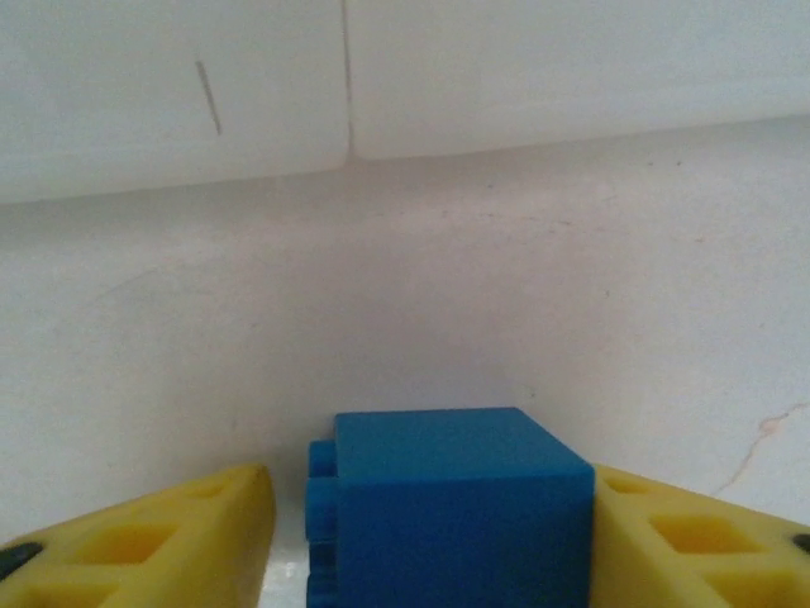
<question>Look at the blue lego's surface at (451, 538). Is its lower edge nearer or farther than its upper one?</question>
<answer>Farther.</answer>
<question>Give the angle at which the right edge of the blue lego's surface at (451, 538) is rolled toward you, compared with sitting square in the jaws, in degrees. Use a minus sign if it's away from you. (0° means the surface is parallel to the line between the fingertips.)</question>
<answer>-8</answer>
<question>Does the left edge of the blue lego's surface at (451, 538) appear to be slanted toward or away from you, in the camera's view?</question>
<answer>Toward.</answer>
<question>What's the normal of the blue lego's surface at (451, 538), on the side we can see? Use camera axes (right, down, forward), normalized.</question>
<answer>[0.12, 0.07, -0.99]</answer>
